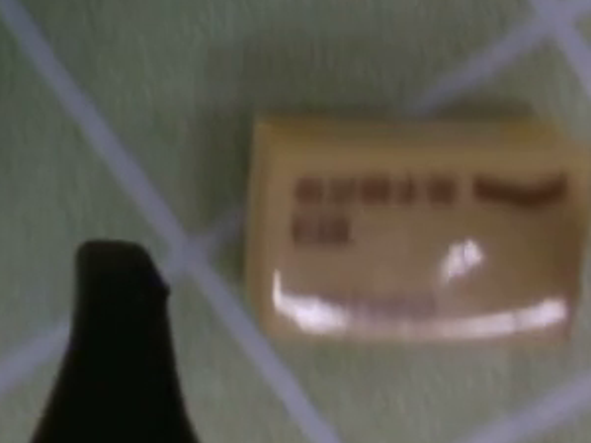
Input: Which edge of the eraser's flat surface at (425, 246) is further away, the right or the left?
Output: right
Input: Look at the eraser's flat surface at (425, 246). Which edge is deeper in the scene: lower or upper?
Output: lower
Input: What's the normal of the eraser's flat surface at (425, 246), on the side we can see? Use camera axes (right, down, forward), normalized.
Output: x=0.14, y=0.34, z=-0.93
